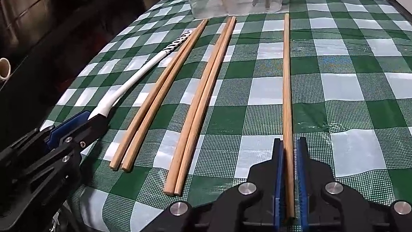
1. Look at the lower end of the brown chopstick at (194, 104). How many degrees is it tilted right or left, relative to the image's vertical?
20° left
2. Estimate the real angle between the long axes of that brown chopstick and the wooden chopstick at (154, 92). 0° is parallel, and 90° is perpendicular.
5°
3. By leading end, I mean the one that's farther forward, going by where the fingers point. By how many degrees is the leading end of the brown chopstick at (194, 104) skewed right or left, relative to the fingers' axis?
2° left
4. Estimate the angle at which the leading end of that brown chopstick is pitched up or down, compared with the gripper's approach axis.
27° up
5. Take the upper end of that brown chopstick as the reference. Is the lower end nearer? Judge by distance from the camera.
yes
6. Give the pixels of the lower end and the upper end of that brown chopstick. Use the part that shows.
(168, 194) and (231, 17)
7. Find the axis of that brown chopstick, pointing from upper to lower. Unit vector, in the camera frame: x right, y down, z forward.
x=-0.22, y=0.74, z=-0.63
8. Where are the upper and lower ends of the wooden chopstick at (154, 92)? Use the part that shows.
(207, 20) and (112, 169)
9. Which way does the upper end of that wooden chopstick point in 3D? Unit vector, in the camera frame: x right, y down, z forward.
x=0.30, y=-0.74, z=0.60
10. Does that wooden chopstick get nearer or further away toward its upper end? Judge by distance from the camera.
further away
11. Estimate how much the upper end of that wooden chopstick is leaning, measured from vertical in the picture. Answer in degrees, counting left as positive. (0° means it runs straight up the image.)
-32
